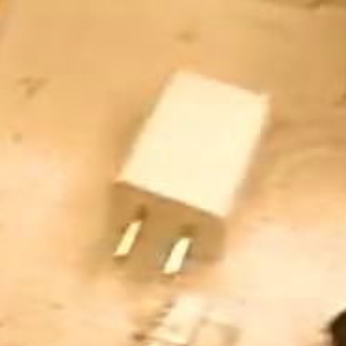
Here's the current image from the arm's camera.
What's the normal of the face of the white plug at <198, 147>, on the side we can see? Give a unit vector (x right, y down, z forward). [0.13, -0.58, -0.81]
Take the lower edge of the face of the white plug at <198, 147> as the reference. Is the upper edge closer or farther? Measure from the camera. farther
